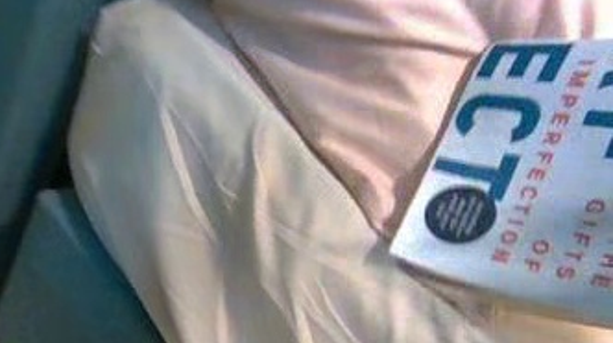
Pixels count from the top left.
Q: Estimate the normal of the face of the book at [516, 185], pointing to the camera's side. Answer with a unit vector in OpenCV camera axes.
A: (-0.29, -0.41, -0.87)
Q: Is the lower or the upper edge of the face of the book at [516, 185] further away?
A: the upper edge
